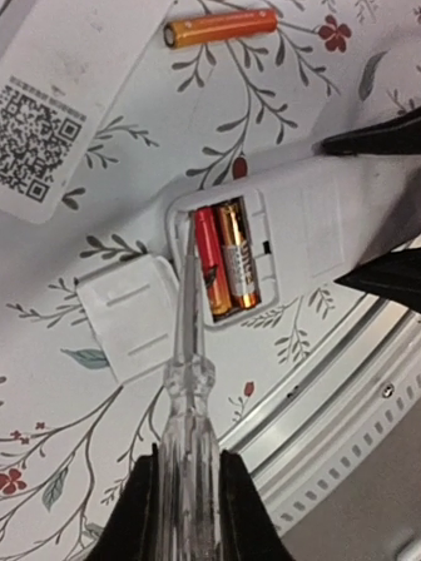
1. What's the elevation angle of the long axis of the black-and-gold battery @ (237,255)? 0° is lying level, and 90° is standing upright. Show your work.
Ends: lower (246,309); upper (228,200)
Axis, upper to lower (right, down, forward): (0.17, 0.90, 0.39)
Up: (0.44, 0.32, -0.84)
Result: 2 degrees
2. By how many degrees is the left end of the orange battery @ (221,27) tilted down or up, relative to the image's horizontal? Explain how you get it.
Ends: left (164,37); right (278,20)
Result: down by 8 degrees
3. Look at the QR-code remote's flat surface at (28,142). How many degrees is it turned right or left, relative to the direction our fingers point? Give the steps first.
Normal (right, down, forward): (0.45, 0.33, -0.83)
Fingers: (-0.05, -0.48, 0.87)
Result: right by 24 degrees
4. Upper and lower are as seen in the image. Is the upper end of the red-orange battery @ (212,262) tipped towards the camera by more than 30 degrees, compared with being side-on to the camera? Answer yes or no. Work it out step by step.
Ends: upper (202,207); lower (222,316)
Axis, lower to upper (right, down, forward): (-0.17, -0.90, -0.39)
Result: no
